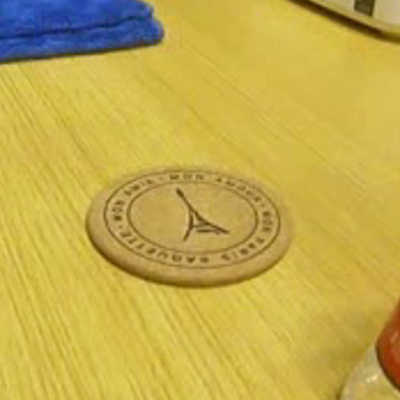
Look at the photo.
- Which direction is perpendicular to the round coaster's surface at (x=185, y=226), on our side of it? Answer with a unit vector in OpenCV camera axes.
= [0.12, -0.82, -0.56]
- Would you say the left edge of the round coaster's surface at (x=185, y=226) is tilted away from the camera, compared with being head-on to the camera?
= Nope
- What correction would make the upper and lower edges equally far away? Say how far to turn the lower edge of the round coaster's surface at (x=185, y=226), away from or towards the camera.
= Turn it 53° away from the camera
